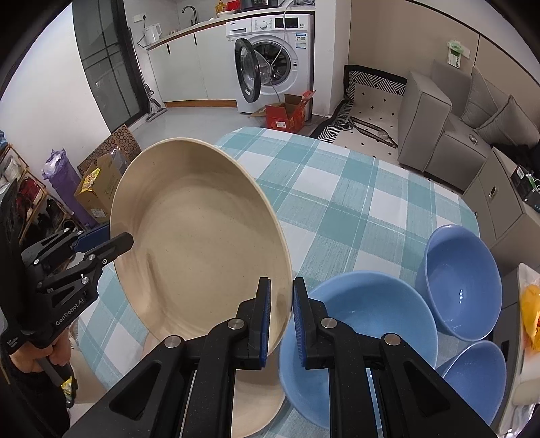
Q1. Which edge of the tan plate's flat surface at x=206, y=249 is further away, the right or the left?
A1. left

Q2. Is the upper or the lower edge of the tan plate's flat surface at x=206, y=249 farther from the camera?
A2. lower

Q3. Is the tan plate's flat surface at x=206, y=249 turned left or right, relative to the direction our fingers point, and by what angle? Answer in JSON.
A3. {"direction": "left", "degrees": 17}

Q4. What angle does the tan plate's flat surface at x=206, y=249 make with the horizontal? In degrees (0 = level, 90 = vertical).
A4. 44°

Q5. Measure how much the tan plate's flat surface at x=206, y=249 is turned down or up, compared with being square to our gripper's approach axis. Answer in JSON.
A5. {"direction": "up", "degrees": 6}

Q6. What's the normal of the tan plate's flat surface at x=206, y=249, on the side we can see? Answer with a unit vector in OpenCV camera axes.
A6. (-0.34, 0.09, -0.94)

